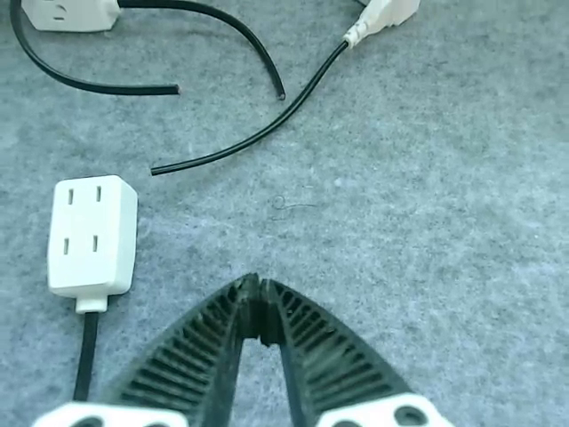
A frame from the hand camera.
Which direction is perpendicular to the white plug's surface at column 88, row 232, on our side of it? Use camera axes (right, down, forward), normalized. [-0.05, -0.33, -0.94]
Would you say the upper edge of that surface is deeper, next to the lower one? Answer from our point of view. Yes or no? Yes.
